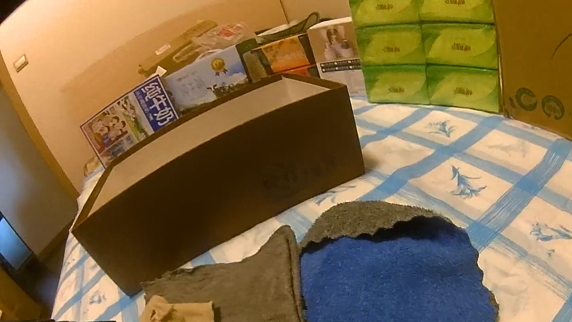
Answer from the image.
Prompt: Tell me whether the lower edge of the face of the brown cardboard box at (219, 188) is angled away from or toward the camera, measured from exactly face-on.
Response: away from the camera

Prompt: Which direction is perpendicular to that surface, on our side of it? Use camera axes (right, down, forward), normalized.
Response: [0.29, 0.31, -0.90]

